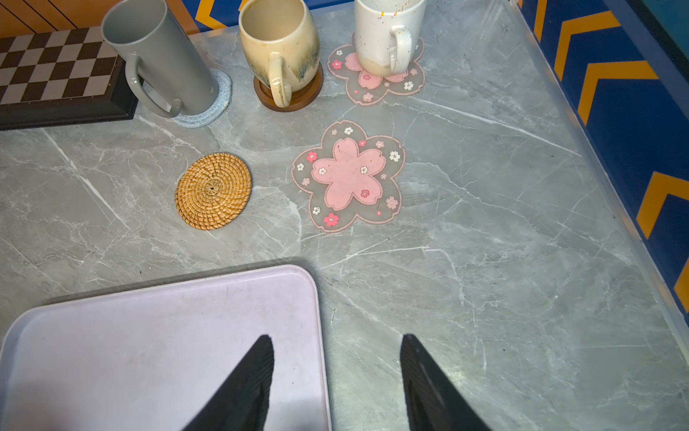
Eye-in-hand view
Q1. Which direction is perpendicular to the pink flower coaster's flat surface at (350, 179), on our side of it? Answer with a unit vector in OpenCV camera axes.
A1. [-0.07, -0.30, -0.95]

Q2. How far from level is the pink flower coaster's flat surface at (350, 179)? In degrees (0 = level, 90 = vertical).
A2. 1 degree

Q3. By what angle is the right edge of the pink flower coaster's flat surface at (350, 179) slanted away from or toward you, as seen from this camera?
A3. Toward me by 3 degrees

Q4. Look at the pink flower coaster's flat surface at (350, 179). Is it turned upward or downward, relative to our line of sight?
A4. Upward

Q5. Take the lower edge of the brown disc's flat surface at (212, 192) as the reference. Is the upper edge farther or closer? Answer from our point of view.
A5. Farther

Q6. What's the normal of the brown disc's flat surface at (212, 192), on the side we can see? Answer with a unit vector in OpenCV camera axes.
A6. [-0.06, -0.31, -0.95]

